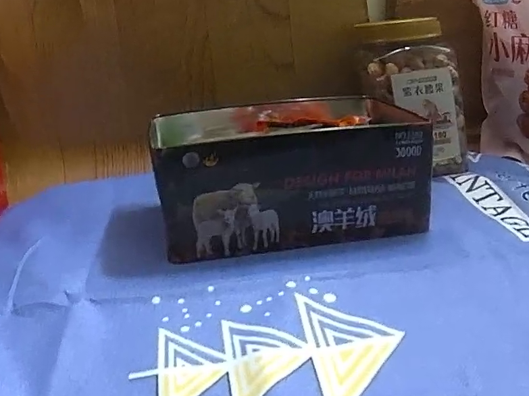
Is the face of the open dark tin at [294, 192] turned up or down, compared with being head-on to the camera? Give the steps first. Normal (right, down, forward): x=0.21, y=0.32, z=-0.92
Result: Down.
